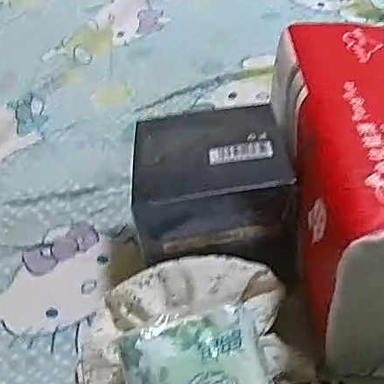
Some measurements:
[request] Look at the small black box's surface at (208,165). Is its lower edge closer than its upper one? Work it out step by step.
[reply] Normal (right, down, forward): [-0.11, -0.77, -0.63]
Result: yes
